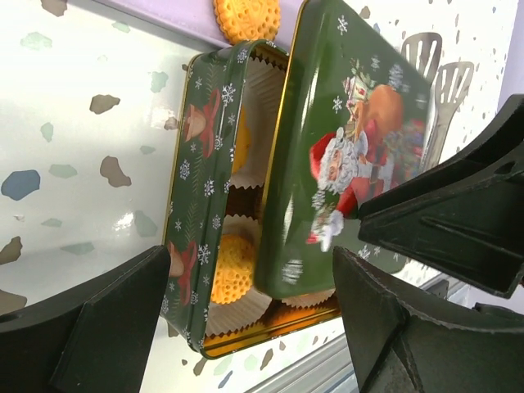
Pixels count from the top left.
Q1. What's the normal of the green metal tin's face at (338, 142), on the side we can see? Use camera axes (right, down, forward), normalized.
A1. [0.67, 0.18, -0.72]

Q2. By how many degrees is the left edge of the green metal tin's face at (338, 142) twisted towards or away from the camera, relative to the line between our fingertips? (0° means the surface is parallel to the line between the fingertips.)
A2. 42° towards the camera

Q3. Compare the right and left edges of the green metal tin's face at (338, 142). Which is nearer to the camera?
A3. The left edge

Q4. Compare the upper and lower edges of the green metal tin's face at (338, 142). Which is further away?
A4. The lower edge

